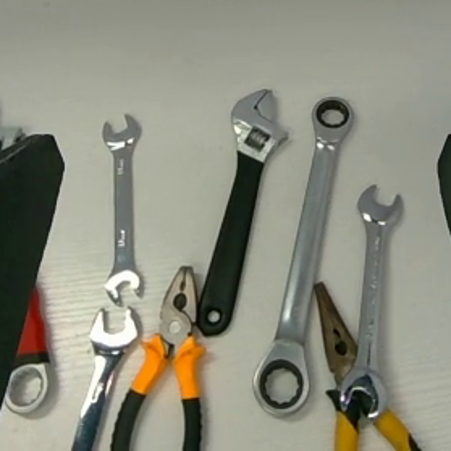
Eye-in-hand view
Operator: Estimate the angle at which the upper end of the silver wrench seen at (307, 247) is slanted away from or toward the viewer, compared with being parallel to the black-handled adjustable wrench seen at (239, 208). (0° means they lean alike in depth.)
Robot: Away from the viewer by 1°
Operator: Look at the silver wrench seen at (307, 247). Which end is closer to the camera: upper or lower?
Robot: The lower end
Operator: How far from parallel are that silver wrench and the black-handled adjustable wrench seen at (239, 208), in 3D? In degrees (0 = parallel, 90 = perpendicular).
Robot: 2°
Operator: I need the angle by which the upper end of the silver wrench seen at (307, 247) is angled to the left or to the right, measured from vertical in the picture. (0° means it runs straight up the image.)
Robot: To the right by 11°
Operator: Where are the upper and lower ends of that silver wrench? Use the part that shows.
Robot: (336, 98) and (274, 414)
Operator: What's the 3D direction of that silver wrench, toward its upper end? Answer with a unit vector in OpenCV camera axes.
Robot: [0.25, -0.92, 0.31]
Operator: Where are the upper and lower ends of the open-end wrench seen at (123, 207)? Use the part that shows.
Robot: (122, 115) and (124, 304)
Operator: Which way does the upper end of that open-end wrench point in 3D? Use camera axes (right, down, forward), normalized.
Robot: [-0.10, -0.93, 0.36]
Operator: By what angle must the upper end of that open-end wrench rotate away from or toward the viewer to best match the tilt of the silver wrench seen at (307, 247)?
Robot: Turn it toward the viewer by 6°
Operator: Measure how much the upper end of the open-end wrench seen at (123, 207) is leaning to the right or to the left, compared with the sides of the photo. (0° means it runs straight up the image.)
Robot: To the left by 1°
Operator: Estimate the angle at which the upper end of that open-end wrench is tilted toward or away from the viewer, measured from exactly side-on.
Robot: Away from the viewer by 24°
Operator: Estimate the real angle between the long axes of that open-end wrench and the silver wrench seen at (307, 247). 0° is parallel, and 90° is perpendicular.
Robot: 21°
